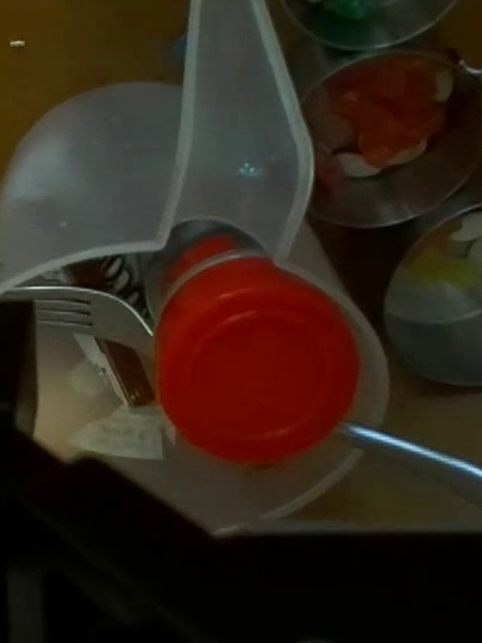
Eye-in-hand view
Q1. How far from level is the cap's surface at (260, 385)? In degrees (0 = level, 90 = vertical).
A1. 8 degrees

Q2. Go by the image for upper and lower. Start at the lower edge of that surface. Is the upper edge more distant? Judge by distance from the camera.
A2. no

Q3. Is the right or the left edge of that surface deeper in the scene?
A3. right

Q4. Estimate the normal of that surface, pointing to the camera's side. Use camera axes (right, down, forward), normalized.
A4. (0.14, 0.56, -0.81)

